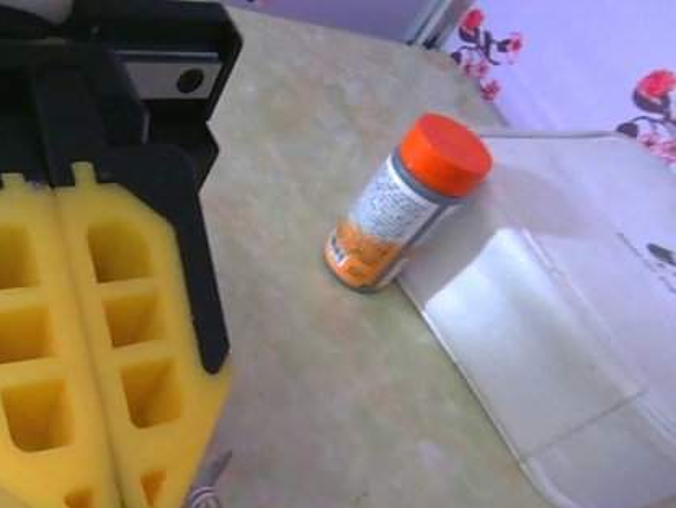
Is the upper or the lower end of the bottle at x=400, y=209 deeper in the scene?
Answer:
The lower end.
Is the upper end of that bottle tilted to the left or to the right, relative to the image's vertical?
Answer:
To the right.
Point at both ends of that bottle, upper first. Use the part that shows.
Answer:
x=465, y=126 and x=341, y=282
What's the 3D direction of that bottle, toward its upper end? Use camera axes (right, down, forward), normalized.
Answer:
(0.50, -0.69, -0.53)
